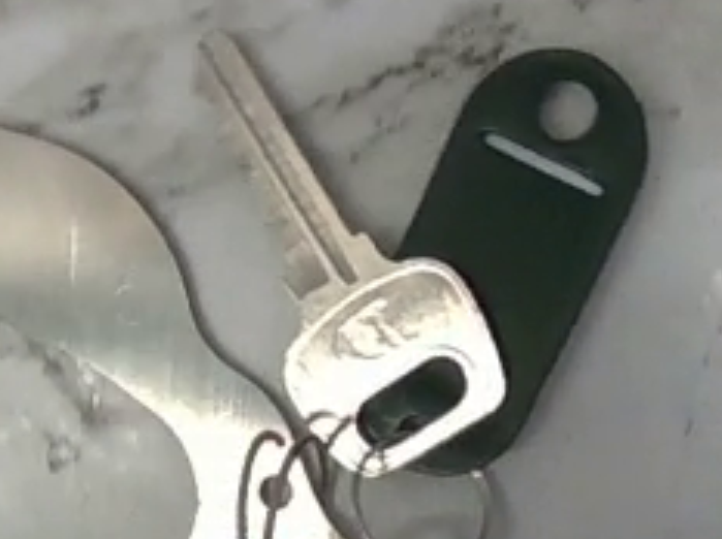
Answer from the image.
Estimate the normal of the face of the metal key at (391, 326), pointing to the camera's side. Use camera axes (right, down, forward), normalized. [-0.21, 0.07, -0.98]
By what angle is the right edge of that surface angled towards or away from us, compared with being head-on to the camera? 11° towards us
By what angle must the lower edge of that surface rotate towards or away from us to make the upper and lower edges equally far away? Turn it 7° towards us
